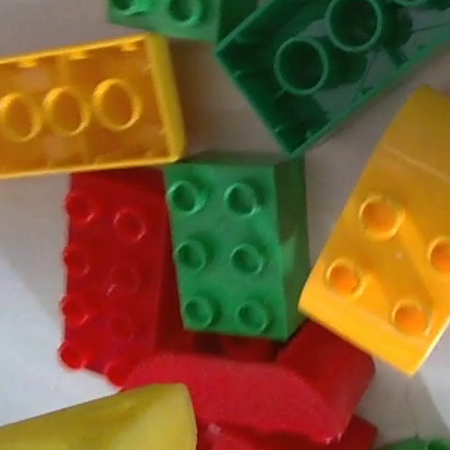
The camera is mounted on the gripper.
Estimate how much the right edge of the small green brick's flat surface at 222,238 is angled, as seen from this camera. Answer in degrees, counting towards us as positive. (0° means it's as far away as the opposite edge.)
30
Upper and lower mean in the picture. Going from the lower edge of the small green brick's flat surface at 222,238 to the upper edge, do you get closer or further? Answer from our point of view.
Closer.
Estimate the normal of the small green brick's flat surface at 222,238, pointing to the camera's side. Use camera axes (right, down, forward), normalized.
[-0.48, 0.28, -0.83]
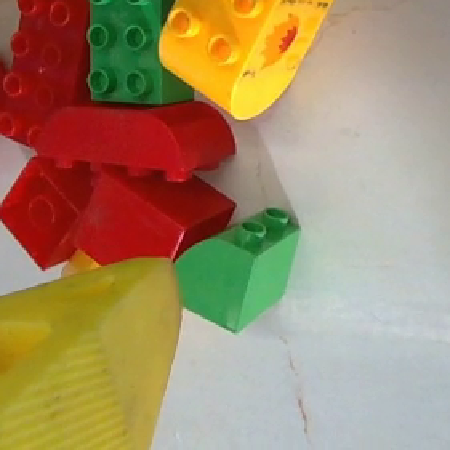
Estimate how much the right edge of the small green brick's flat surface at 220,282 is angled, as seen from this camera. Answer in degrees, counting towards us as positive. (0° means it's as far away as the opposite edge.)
35
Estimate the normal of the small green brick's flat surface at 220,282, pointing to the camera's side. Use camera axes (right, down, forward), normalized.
[-0.54, 0.26, -0.80]
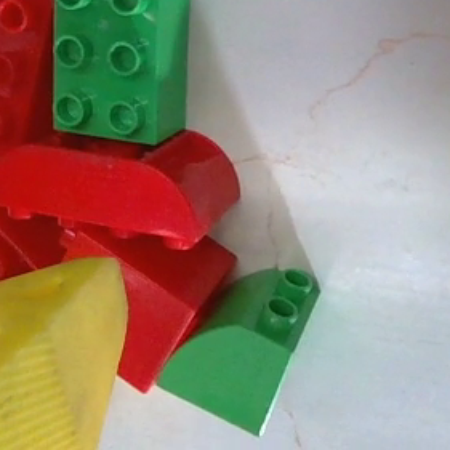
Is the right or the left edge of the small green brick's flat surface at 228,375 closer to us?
The right edge.
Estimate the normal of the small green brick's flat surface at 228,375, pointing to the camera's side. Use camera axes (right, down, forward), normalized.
[-0.37, 0.36, -0.86]
